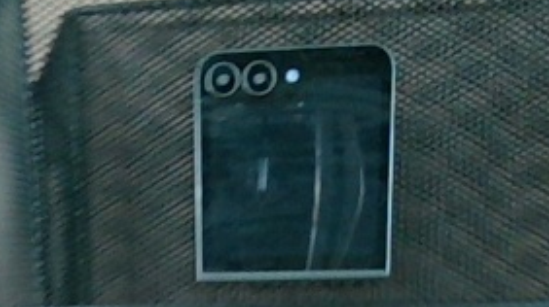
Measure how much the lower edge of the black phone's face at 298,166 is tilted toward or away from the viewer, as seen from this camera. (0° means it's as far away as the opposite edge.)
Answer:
toward by 9°
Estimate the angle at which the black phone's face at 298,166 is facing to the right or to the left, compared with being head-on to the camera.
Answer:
right by 2°
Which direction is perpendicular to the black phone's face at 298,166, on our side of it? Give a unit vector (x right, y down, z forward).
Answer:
x=0.01, y=-0.16, z=-0.99
